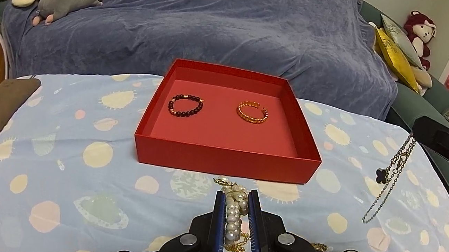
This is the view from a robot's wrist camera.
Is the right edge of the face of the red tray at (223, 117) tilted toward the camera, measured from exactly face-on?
no
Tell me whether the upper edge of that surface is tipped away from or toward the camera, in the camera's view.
away
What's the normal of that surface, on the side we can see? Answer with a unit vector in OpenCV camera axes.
(0.19, -0.75, -0.63)
